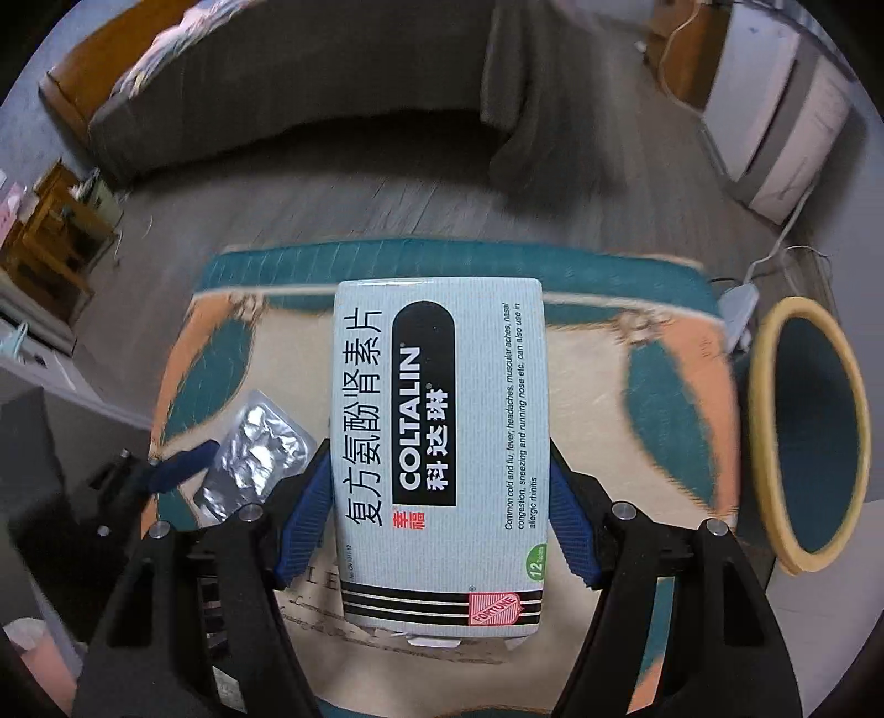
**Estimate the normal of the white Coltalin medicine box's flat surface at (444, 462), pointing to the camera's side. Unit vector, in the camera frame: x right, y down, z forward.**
[-0.07, -0.16, -0.99]

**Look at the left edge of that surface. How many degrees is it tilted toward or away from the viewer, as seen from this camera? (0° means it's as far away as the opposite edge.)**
4 deg away

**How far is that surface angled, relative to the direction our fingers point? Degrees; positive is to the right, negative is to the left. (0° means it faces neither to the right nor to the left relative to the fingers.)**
-5

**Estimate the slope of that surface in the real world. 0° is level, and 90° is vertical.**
12 deg

